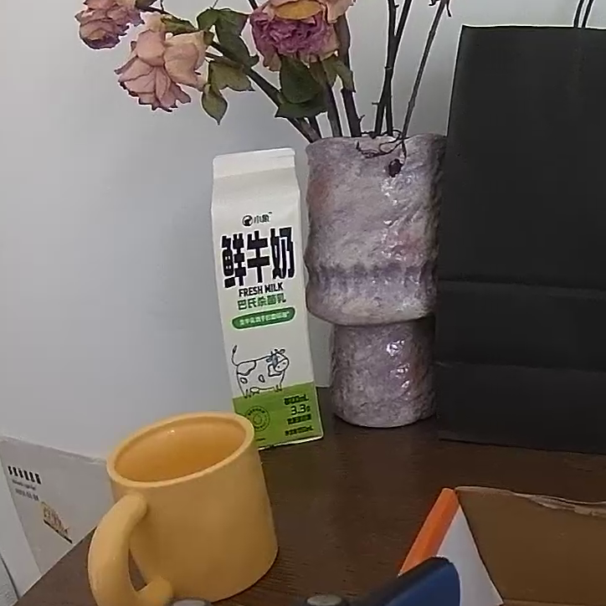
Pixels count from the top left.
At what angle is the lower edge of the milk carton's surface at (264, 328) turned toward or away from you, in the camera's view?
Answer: 12 degrees away from me
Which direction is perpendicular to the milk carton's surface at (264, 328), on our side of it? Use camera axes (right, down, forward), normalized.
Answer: x=0.11, y=0.16, z=-0.98
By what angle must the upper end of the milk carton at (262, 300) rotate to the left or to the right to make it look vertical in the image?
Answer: turn it 7 degrees to the right
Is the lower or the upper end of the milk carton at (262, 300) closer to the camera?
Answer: the upper end
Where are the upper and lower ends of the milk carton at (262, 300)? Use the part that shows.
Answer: (252, 151) and (286, 448)
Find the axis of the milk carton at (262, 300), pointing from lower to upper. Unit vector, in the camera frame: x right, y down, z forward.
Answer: x=-0.13, y=-0.98, z=-0.16
